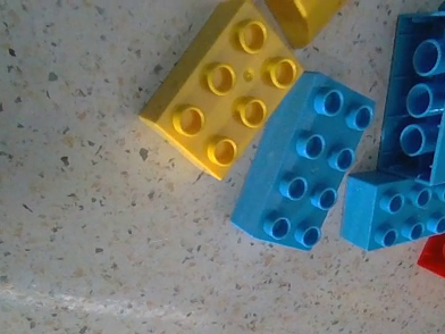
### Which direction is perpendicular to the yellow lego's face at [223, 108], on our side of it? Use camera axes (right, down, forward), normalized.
(0.41, 0.19, -0.89)

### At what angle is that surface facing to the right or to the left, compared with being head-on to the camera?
Right by 24 degrees.

